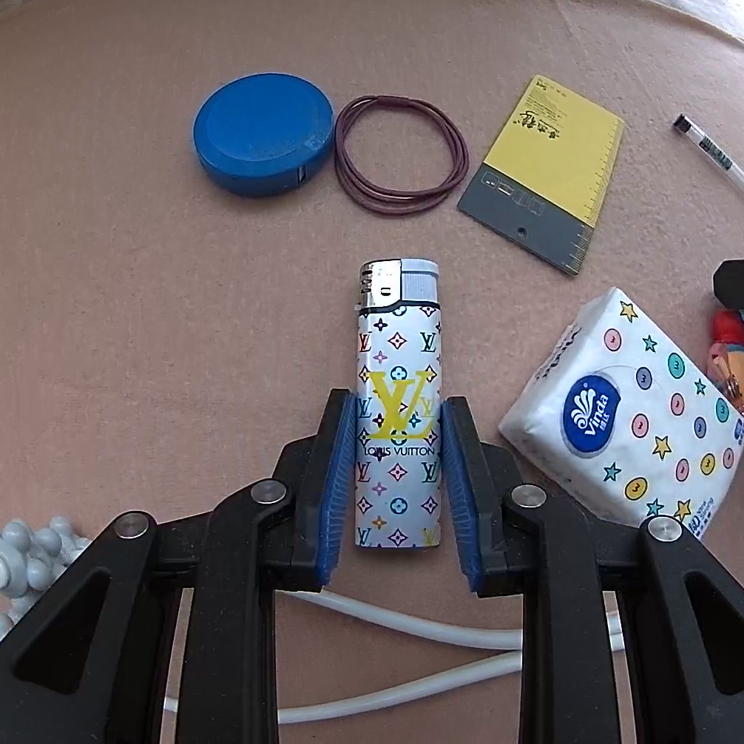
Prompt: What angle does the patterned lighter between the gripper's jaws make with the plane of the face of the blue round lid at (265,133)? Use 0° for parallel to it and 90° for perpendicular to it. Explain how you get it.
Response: Ends: upper (397,259); lower (400,548)
Axis, lower to upper (right, down, forward): [0.00, -0.99, 0.13]
Other normal: [0.10, -0.17, -0.98]
Result: 2 deg

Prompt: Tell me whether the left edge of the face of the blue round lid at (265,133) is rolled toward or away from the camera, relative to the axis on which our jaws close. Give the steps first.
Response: Normal (right, down, forward): [0.10, -0.17, -0.98]
Line between the fingertips: [1.00, 0.01, -0.04]
Result: toward the camera

